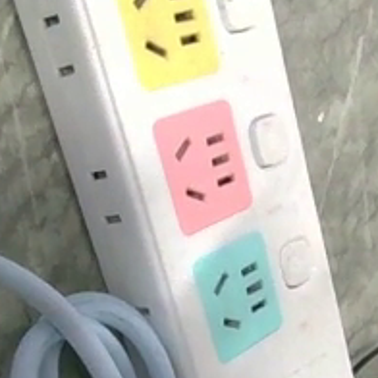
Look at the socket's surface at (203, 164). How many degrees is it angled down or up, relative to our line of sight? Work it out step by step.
Normal (right, down, forward): (0.72, -0.08, -0.69)
Result: Up by 8 degrees
